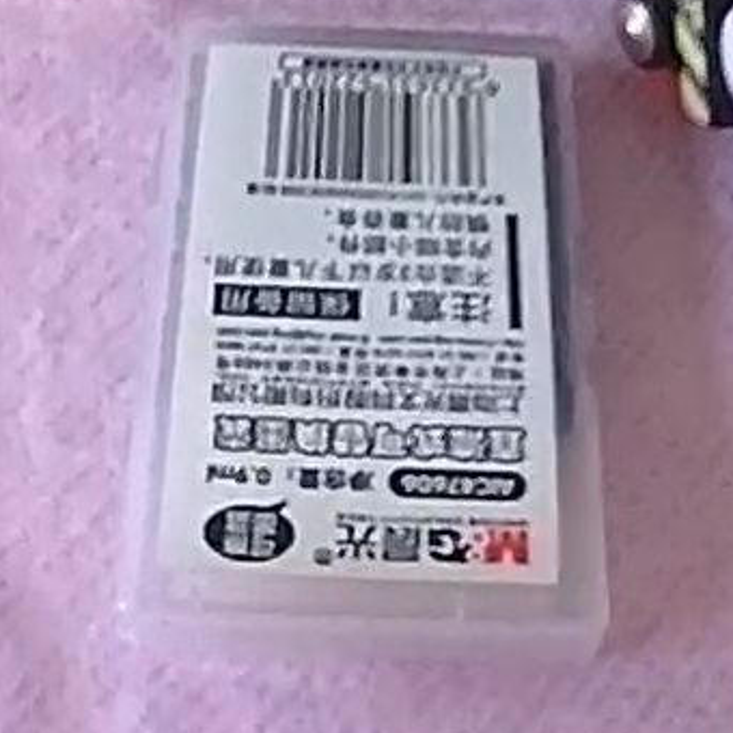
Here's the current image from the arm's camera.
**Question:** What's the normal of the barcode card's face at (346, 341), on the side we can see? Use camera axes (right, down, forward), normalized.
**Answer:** (0.05, -0.50, -0.87)

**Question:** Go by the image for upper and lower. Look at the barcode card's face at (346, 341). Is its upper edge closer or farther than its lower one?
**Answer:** Farther

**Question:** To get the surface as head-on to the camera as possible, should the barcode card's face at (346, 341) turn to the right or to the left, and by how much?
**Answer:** Turn it 3° to the left

